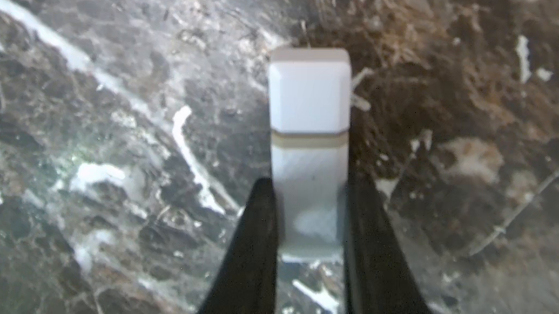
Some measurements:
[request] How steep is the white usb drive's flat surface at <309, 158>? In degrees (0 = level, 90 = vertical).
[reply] 7 deg
